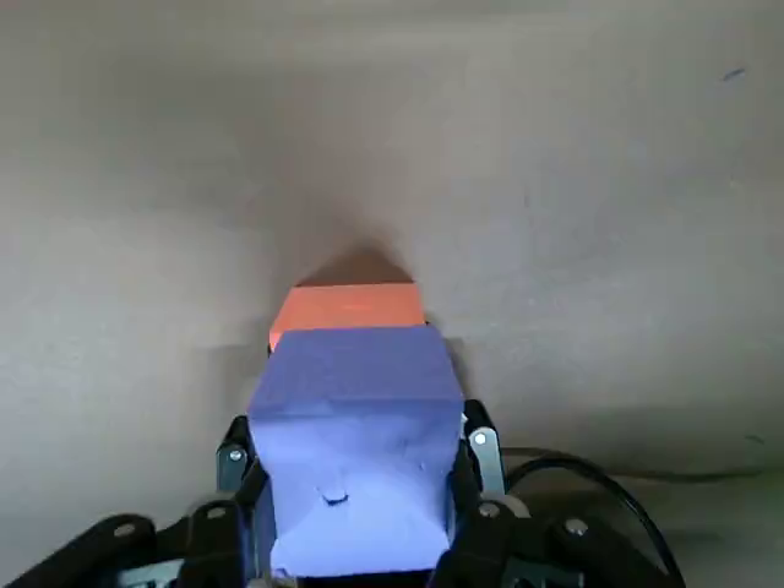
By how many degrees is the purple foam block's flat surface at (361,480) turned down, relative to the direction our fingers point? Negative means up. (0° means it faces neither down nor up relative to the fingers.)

9

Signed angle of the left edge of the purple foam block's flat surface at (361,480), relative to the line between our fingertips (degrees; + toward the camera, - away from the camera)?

4

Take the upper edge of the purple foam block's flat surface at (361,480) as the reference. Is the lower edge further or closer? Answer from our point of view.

further

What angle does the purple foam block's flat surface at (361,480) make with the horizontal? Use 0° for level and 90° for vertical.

5°

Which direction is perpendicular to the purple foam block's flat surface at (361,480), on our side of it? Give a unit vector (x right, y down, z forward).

(0.07, 0.26, -0.96)

